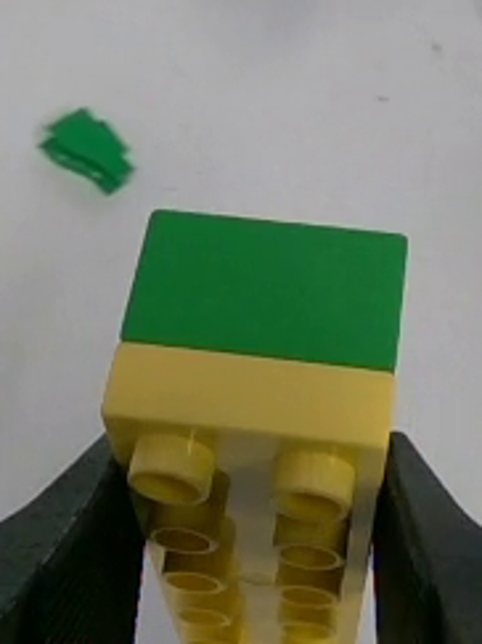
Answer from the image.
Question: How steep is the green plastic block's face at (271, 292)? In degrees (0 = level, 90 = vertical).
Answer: 30°

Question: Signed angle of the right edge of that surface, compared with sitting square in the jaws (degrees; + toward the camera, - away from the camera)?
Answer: 1

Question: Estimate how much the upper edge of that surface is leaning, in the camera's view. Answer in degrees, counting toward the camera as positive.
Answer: -34

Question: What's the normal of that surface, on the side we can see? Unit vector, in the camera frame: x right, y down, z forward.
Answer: (-0.06, -0.54, -0.84)

